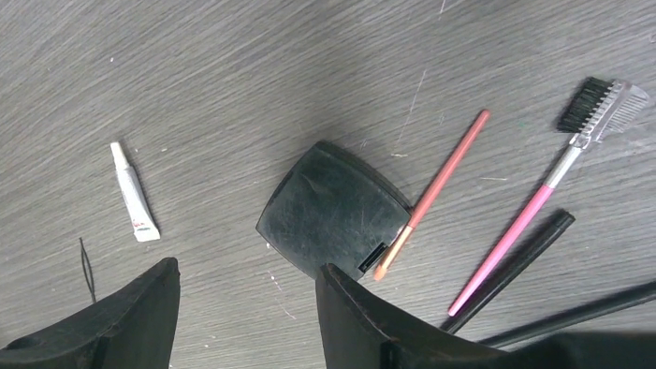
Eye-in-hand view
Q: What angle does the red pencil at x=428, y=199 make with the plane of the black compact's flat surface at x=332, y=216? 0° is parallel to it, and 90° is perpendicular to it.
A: 0 deg
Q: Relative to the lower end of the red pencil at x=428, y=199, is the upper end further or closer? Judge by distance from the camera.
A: Closer
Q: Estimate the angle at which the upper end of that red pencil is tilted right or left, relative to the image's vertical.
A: 34 deg right
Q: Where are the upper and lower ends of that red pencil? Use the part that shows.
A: x=487, y=110 and x=374, y=278
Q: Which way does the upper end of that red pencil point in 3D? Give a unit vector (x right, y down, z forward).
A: (0.44, -0.85, -0.30)
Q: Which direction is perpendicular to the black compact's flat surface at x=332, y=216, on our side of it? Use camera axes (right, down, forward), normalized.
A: (-0.18, 0.25, -0.95)
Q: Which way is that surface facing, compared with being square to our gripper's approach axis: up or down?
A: Up
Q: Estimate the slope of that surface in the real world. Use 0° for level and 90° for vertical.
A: 1 deg
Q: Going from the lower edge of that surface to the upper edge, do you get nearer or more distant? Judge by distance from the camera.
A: Nearer
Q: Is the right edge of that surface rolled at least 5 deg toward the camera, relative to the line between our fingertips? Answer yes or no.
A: Yes
